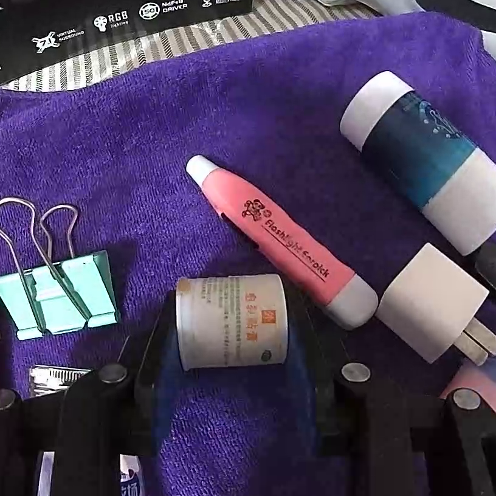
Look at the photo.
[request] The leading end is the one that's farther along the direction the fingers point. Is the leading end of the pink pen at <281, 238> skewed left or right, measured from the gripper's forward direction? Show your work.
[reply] Ends: left <191, 159>; right <370, 317>
Axis, right to left (right, down, forward): x=-0.72, y=-0.66, z=0.23
Fingers: x=-0.05, y=-0.37, z=0.93
Result: left
